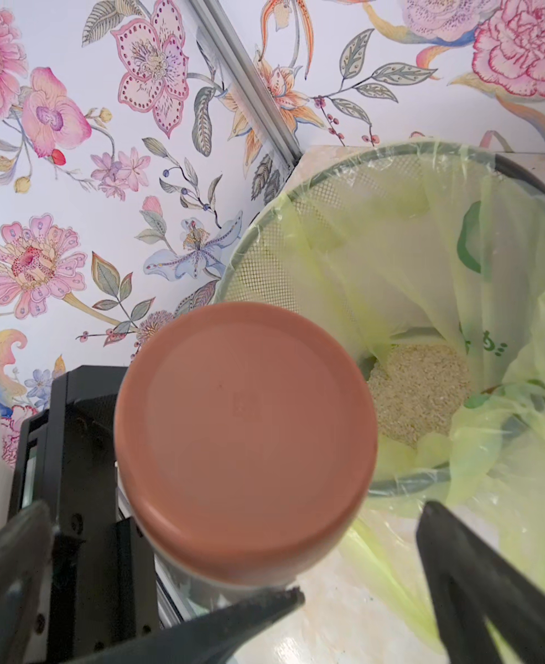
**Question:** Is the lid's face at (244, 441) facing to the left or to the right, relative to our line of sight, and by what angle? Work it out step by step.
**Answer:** Normal (right, down, forward): (0.11, -0.64, -0.76)
Result: Right by 3°.

